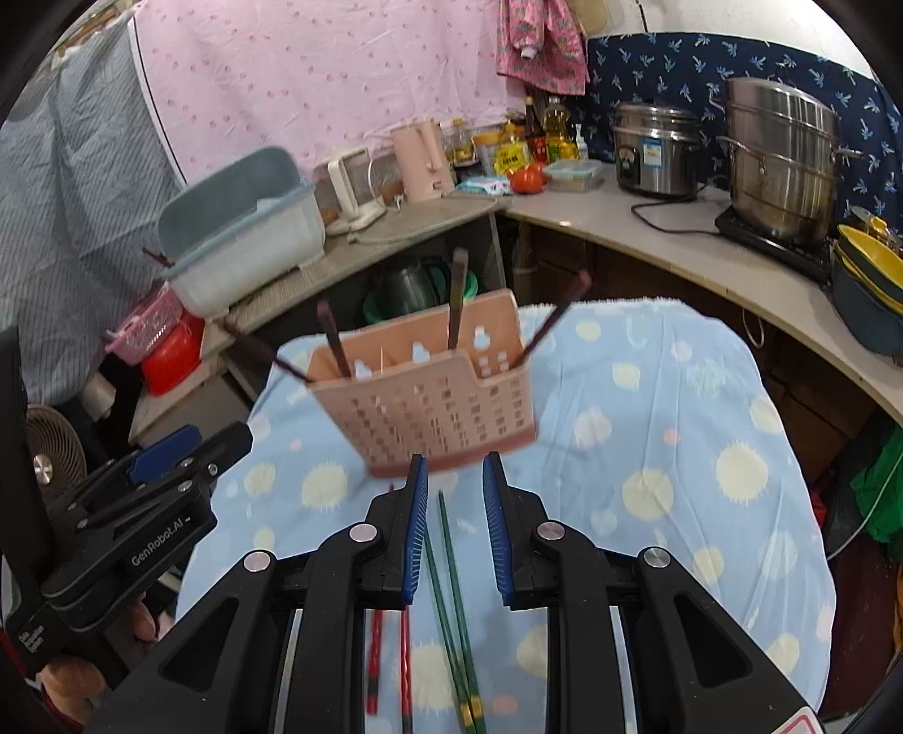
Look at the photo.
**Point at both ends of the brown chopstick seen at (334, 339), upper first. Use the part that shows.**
(321, 300) and (347, 379)

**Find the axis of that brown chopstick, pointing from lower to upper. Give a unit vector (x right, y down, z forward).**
(0.07, -0.53, -0.85)

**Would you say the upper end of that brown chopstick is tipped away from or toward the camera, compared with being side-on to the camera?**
toward the camera

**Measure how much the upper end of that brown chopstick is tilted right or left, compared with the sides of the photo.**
left by 19 degrees

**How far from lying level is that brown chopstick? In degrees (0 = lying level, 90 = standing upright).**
67 degrees

